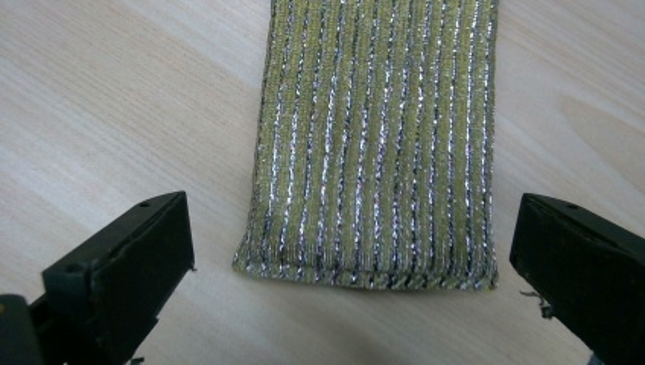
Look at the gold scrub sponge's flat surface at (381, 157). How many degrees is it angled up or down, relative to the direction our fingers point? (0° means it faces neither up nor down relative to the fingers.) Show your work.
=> Normal (right, down, forward): x=0.03, y=-0.16, z=-0.99
Fingers: x=-0.01, y=-0.30, z=0.96
Result: Up by 27 degrees
